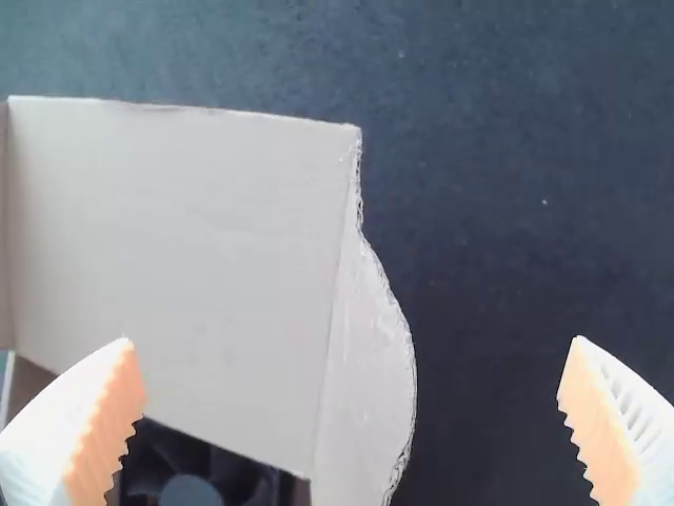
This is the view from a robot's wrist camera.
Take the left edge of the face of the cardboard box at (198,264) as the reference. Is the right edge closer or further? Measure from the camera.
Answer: closer
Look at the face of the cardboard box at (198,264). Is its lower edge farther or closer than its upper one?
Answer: farther
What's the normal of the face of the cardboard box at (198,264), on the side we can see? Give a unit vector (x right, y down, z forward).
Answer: [-0.31, 0.16, -0.94]
